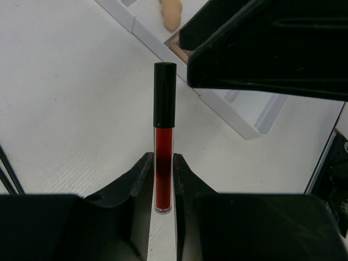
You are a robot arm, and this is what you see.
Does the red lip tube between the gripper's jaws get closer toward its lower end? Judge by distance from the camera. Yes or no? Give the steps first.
Ends: lower (163, 213); upper (165, 62)
Axis, upper to lower (right, down, forward): [-0.03, 0.95, 0.32]
Result: no
